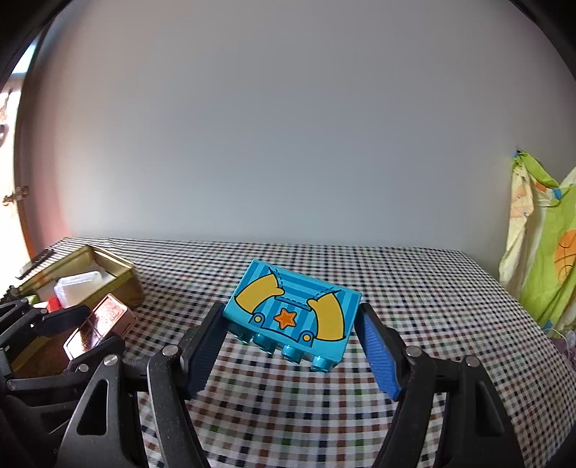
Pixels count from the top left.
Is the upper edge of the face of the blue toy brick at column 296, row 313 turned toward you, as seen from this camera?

No

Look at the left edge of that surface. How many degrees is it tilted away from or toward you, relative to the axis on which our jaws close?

0 degrees

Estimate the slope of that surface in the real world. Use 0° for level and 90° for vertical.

26 degrees

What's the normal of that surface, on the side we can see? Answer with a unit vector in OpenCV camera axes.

[-0.01, -0.68, -0.73]

